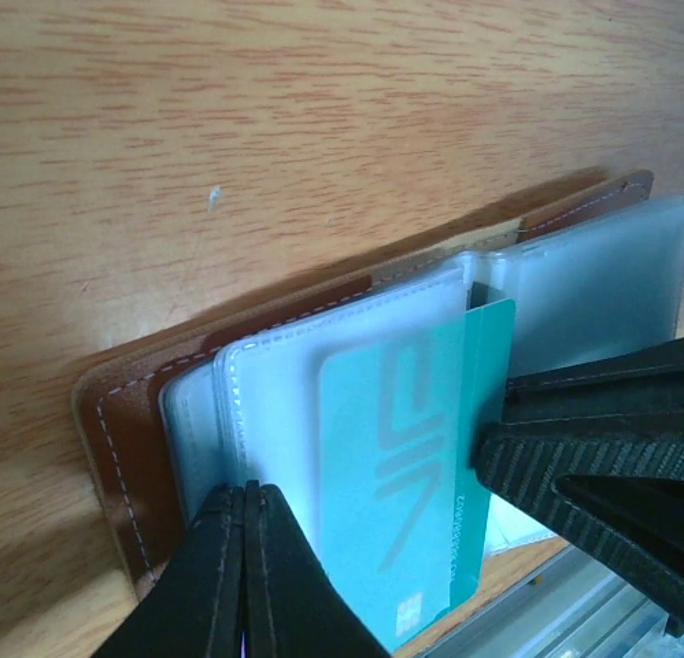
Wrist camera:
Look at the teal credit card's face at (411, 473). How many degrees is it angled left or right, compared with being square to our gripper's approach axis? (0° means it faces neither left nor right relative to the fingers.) Right by 30 degrees
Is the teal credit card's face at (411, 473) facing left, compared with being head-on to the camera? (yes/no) No
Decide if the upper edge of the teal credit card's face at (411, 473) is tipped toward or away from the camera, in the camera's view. Toward the camera
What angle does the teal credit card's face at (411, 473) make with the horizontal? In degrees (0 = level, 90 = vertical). 3 degrees
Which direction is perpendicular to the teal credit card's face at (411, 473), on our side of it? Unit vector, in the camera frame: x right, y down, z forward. x=0.63, y=0.27, z=-0.72
